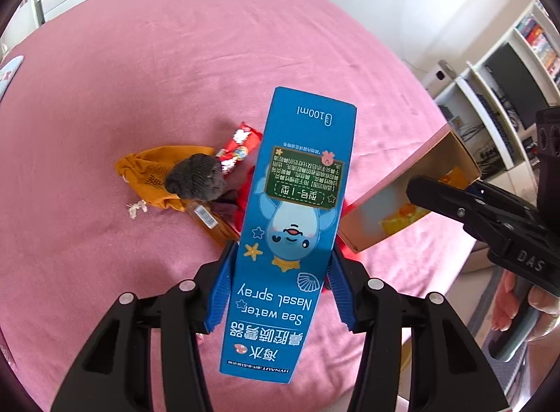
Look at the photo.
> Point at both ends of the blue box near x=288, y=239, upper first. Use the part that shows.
x=317, y=93 and x=254, y=381
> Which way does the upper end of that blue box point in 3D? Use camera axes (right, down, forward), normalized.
(0.21, -0.98, 0.03)
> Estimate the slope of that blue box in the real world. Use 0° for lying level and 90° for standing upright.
17 degrees
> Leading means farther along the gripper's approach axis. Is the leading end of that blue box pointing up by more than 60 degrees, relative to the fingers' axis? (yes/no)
yes
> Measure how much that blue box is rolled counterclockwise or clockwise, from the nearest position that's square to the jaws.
13 degrees clockwise
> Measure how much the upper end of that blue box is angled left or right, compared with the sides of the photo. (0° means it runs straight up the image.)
12 degrees right
